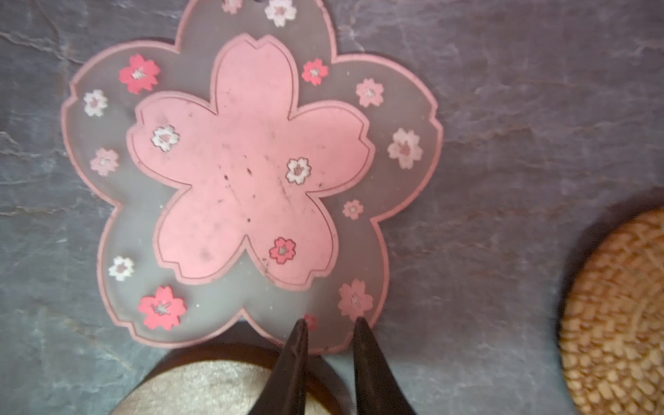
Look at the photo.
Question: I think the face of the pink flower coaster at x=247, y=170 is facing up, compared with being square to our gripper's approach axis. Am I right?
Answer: Yep

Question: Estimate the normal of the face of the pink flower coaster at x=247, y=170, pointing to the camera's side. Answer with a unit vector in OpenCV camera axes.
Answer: x=0.04, y=0.01, z=-1.00

